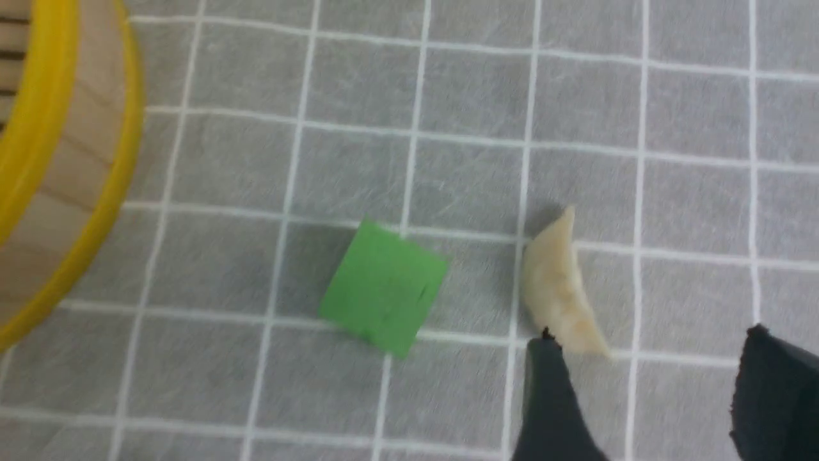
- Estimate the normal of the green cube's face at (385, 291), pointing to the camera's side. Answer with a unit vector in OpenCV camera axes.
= x=0.02, y=-0.22, z=-0.98
